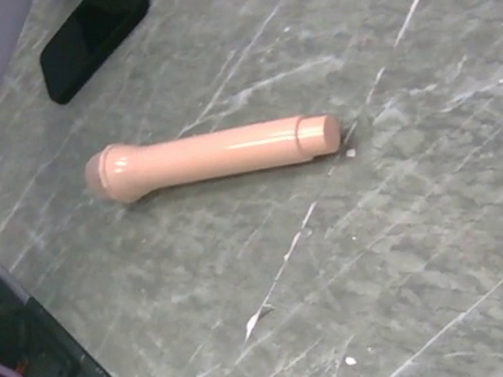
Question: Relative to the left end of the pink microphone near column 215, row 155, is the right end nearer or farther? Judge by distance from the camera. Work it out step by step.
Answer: Ends: right column 340, row 132; left column 86, row 180
Axis, left to right (right, down, forward): [0.82, -0.13, -0.56]
Result: Nearer

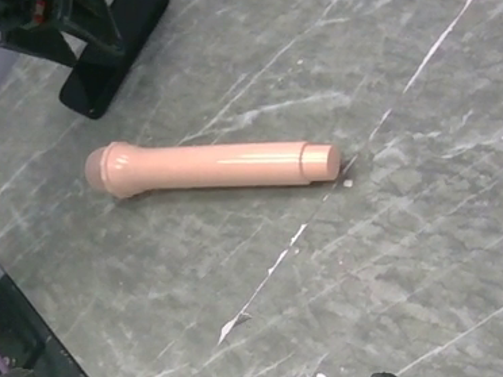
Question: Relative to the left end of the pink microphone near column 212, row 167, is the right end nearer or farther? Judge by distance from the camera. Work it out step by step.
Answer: Ends: right column 339, row 164; left column 85, row 170
Axis, left to right (right, down, forward): [0.88, 0.00, -0.48]
Result: Nearer

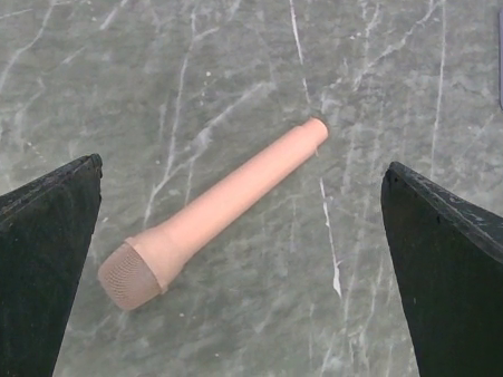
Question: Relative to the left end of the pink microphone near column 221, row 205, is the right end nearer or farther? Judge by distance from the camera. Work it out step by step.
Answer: Ends: right column 323, row 123; left column 109, row 296
Axis, left to right (right, down, forward): [0.69, -0.56, 0.45]
Result: Farther

